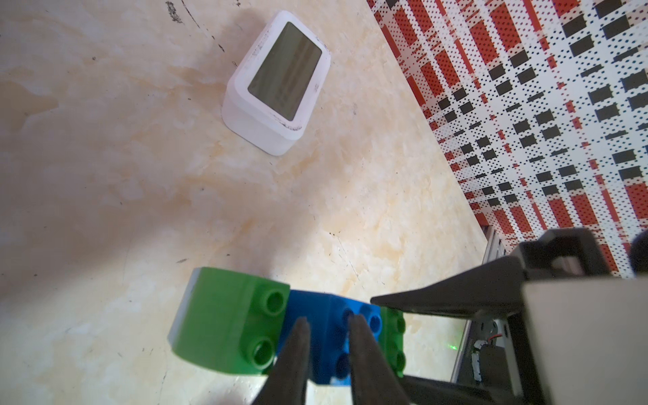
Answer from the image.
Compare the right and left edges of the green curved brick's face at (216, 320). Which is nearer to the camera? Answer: right
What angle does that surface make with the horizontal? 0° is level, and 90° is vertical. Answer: 55 deg
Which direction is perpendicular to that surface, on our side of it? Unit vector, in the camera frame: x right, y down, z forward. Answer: (-0.34, -0.39, -0.86)
